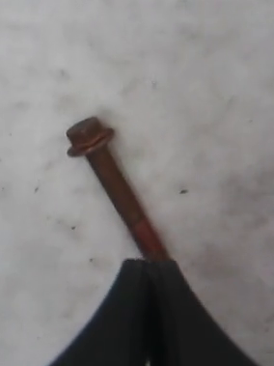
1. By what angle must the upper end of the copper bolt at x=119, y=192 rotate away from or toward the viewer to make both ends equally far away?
Turn it 22 deg away from the viewer
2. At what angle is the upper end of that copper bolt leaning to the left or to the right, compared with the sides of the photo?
30 deg to the left
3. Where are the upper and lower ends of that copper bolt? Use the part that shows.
x=78, y=122 and x=160, y=262
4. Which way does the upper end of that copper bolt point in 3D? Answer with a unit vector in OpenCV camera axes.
x=-0.46, y=-0.81, z=-0.36
